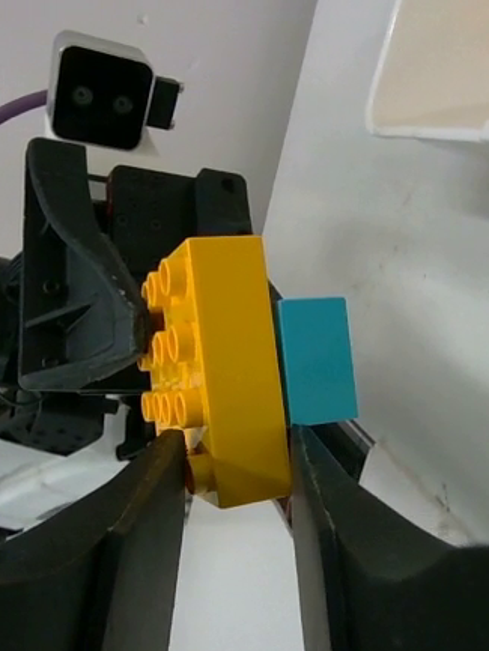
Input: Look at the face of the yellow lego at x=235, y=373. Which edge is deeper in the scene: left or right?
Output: right
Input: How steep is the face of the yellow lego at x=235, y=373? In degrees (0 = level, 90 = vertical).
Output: 84 deg
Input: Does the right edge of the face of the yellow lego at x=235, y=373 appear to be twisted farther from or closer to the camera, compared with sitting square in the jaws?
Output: farther
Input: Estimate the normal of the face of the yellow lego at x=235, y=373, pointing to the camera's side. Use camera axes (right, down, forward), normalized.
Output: x=0.24, y=-0.12, z=-0.96
